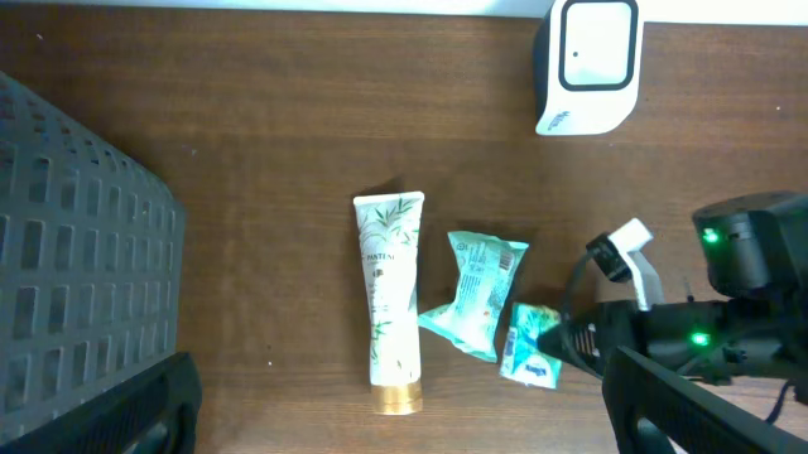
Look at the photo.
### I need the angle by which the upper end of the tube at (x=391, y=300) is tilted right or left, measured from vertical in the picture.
4 degrees left.

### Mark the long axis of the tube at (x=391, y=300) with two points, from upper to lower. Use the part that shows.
(x=383, y=194) and (x=400, y=414)

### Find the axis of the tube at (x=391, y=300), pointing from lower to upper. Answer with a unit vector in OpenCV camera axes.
(-0.08, -0.98, 0.20)

